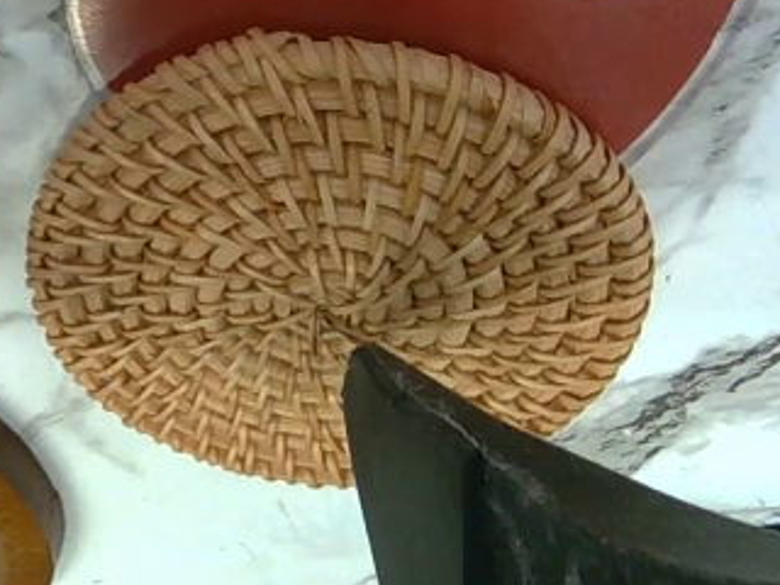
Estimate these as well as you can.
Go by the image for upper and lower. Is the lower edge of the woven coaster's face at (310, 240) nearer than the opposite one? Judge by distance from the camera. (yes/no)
No
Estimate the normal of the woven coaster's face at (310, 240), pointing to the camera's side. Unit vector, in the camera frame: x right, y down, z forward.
[0.04, 0.63, -0.77]
